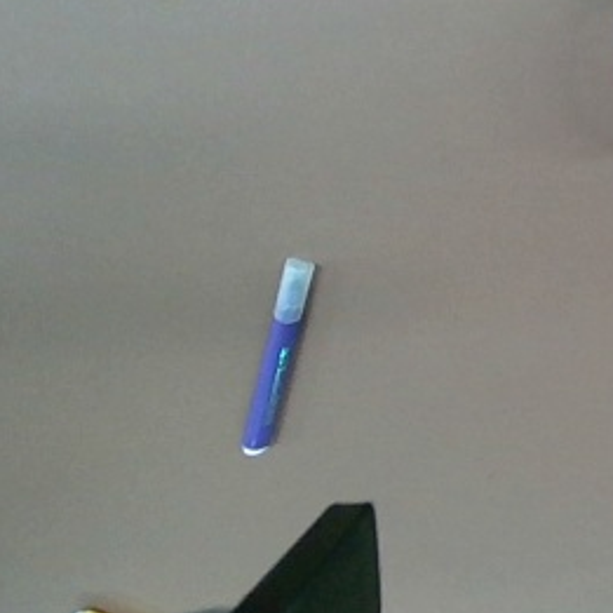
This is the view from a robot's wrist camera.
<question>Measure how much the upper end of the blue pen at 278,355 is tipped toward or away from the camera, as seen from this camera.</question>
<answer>34 deg toward</answer>
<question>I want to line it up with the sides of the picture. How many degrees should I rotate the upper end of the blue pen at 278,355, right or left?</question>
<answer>turn it 14 deg left</answer>
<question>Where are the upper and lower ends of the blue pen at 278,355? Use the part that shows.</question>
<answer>301,260 and 254,455</answer>
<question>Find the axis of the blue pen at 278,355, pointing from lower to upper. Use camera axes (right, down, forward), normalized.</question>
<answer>x=0.18, y=-0.84, z=-0.52</answer>
